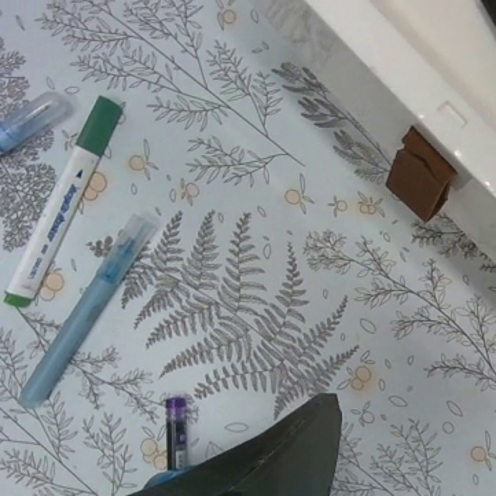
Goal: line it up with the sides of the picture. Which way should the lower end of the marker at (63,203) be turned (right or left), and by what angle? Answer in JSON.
{"turn": "right", "degrees": 25}
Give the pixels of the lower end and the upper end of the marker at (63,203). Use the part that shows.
(14,306) and (110,101)
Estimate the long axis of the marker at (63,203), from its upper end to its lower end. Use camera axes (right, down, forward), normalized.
(-0.42, 0.91, -0.03)
